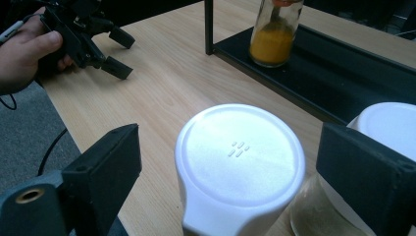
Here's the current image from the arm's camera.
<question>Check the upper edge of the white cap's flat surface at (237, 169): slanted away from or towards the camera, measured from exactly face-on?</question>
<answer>Away.</answer>
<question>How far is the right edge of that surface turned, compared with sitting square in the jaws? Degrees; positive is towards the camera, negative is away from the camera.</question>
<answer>-1</answer>
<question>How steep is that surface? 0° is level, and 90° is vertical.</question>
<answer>1 deg.</answer>
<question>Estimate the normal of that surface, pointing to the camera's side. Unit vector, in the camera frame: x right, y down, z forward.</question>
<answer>(0.02, -0.66, -0.75)</answer>
